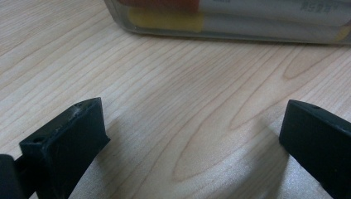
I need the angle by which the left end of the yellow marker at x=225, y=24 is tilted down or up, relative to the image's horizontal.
5 deg up

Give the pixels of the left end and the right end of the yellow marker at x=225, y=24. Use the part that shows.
x=128, y=16 and x=348, y=34

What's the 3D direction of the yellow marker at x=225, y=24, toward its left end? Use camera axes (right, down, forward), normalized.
x=-1.00, y=-0.08, z=-0.01

